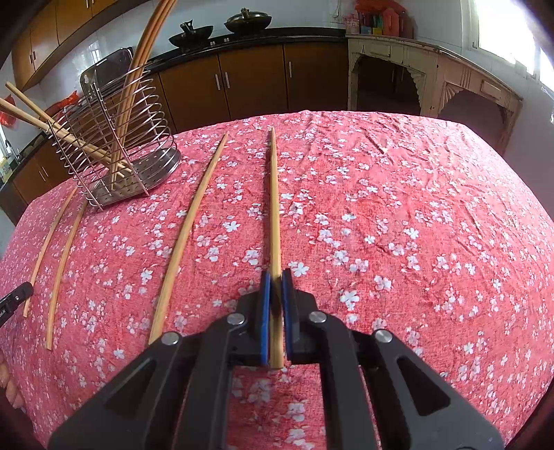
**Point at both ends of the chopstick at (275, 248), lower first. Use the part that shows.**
(278, 368) and (273, 127)

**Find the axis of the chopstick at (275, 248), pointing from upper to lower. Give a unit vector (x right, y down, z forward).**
(0.02, 0.75, -0.66)

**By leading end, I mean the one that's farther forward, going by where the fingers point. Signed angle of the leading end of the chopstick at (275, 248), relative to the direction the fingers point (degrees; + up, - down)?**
34

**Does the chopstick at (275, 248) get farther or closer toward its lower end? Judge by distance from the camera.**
closer

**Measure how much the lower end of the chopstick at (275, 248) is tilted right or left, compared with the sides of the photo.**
1° right

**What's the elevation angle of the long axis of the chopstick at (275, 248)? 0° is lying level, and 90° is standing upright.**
1°

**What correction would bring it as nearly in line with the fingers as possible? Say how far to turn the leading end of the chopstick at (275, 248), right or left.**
turn it 1° right

